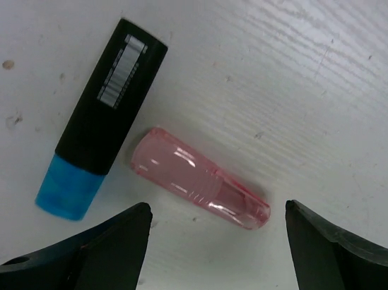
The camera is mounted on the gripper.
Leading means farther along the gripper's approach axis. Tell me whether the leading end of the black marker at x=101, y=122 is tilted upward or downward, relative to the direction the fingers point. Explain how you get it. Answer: Ends: upper x=146, y=32; lower x=55, y=214
Axis, lower to upper (right, down, forward): x=0.50, y=-0.85, z=-0.17
Fingers: x=0.08, y=-0.70, z=0.71
Result: upward
